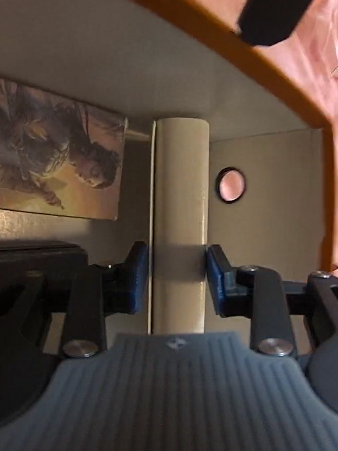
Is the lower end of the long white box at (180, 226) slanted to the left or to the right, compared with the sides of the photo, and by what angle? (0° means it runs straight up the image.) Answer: 3° left
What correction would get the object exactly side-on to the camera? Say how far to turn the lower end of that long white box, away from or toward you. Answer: turn it 3° away from me
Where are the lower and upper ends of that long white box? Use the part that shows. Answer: (173, 335) and (185, 117)
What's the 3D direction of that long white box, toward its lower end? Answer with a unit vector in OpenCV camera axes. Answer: (-0.06, 1.00, -0.06)
